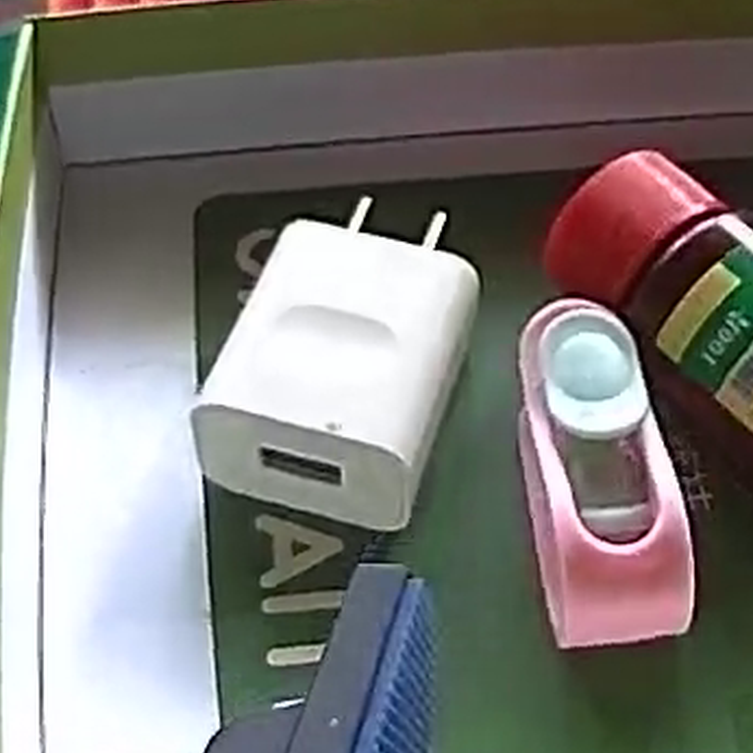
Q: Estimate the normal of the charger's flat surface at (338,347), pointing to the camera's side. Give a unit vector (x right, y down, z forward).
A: (-0.01, -0.62, -0.78)
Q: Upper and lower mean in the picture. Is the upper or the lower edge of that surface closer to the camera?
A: lower
